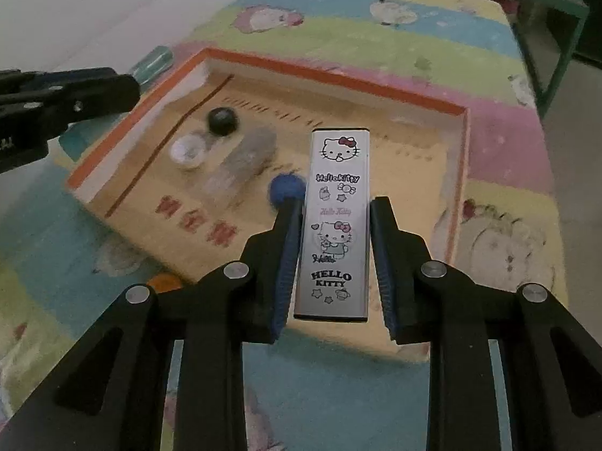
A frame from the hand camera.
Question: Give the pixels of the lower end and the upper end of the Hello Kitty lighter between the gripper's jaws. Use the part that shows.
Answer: (329, 320) and (339, 127)

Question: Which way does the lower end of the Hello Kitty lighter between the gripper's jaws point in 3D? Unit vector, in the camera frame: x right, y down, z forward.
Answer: [-0.09, 0.94, -0.32]

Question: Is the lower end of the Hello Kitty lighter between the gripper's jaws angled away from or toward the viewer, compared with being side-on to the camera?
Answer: Toward the viewer

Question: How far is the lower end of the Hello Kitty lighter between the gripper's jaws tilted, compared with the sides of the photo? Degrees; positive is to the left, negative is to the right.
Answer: 3

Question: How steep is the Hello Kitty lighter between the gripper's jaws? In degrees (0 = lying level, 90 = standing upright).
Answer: 11 degrees

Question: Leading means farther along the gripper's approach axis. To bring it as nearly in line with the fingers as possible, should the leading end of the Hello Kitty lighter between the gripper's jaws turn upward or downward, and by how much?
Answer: Turn it downward by 38 degrees

